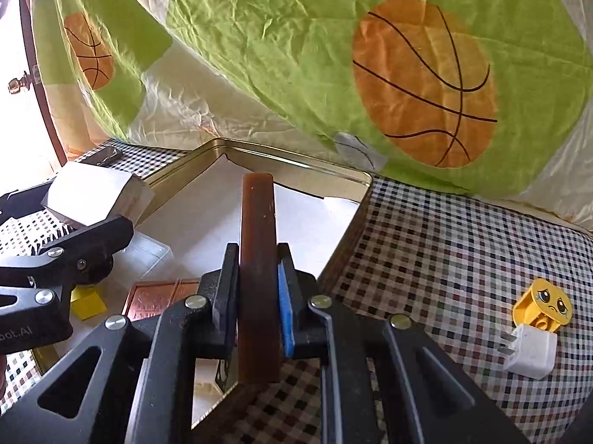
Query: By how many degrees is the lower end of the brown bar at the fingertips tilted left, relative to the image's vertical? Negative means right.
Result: 0
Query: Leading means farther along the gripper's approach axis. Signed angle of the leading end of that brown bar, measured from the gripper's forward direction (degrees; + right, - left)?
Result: 0
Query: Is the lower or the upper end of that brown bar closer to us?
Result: Lower
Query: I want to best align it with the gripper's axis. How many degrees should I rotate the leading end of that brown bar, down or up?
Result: Turn it down by 36 degrees
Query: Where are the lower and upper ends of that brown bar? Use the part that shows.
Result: (258, 383) and (258, 172)
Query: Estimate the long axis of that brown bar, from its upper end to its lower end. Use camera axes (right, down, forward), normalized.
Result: (0.09, 0.86, -0.51)
